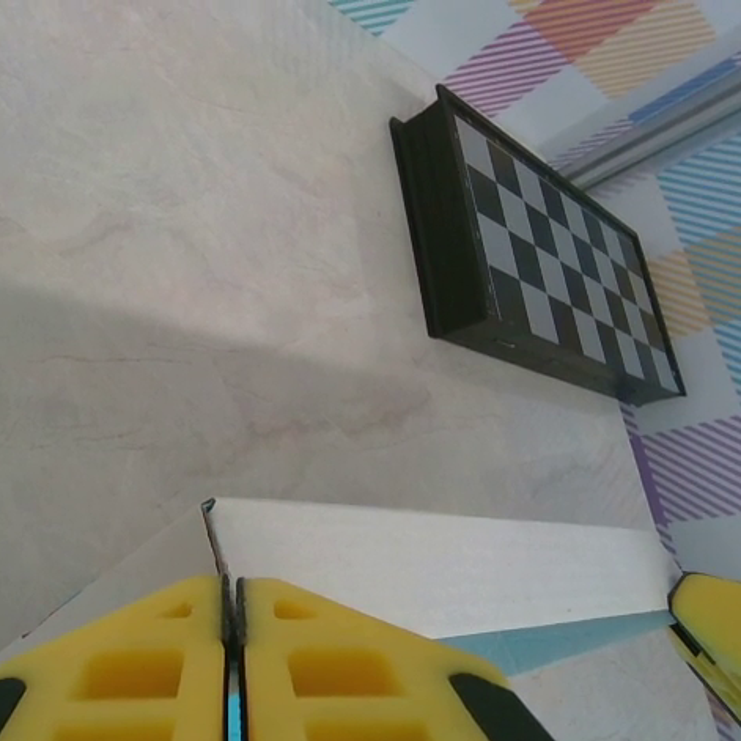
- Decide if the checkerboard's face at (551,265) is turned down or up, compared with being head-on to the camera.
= up
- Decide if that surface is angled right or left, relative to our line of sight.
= right
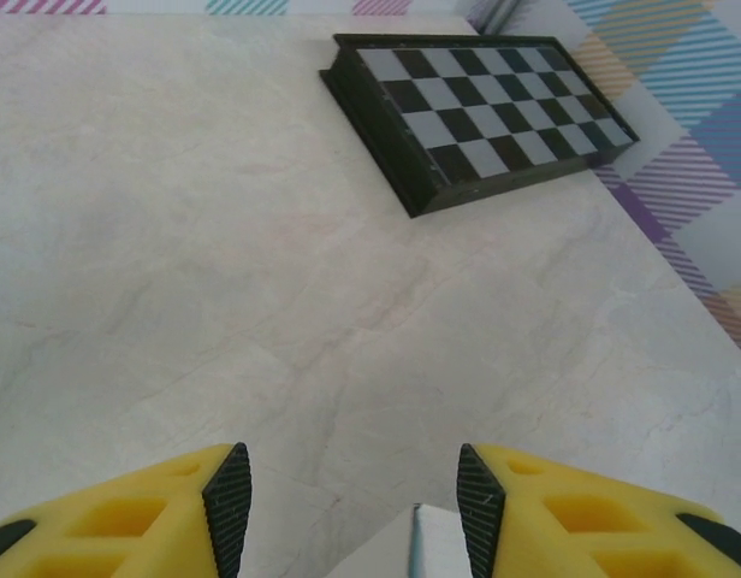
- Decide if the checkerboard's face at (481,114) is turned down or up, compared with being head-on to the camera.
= up
